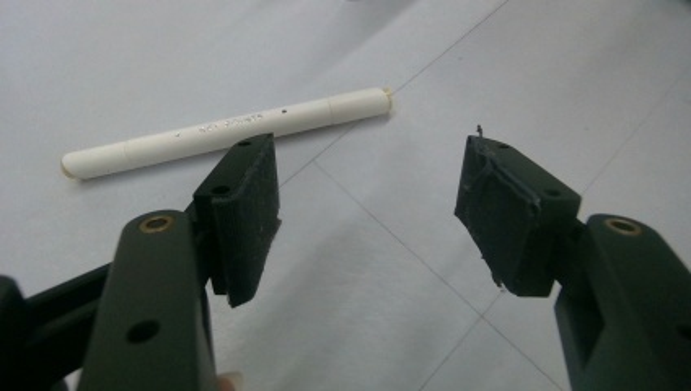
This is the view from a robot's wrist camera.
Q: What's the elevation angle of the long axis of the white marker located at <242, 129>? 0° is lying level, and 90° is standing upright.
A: 0°
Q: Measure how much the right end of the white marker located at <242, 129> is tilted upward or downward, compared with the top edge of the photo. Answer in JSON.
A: {"direction": "up", "degrees": 12}
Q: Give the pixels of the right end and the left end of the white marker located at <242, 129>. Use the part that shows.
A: <390, 97> and <62, 169>
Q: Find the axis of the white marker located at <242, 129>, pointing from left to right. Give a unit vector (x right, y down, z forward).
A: (0.97, -0.23, 0.05)
